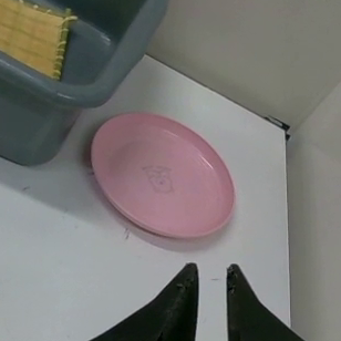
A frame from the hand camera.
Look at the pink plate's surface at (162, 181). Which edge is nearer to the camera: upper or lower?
Lower.

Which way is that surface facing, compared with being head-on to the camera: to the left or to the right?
Right.

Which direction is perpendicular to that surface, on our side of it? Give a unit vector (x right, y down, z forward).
x=0.42, y=-0.61, z=-0.67

